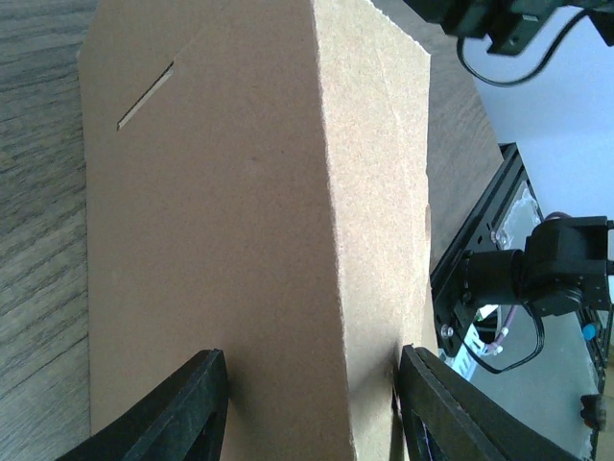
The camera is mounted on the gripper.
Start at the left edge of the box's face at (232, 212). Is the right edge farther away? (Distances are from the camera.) no
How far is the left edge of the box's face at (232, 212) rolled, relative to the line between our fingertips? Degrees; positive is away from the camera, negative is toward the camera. 45
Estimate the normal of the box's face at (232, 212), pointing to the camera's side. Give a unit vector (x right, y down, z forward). (-0.72, 0.02, -0.70)
